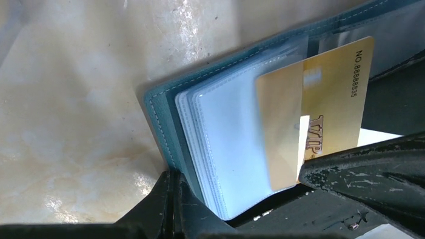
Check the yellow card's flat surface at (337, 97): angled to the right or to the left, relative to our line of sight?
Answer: right
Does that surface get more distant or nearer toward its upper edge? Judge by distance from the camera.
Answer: nearer
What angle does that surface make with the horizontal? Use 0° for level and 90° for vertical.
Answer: 13 degrees
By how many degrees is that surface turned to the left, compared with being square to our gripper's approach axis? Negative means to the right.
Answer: -5
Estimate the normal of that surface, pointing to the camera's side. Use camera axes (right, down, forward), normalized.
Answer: (0.22, 0.49, -0.84)
